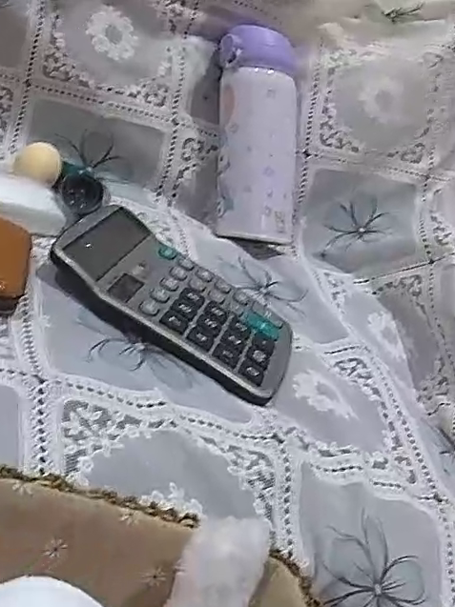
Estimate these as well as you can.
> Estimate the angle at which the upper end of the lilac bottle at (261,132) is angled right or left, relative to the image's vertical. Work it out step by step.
Ends: upper (262,25); lower (255,241)
Result: 2° right.
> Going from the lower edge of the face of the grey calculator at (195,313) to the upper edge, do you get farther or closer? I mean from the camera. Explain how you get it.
Normal (right, down, forward): x=0.50, y=-0.76, z=-0.41
Result: Farther.
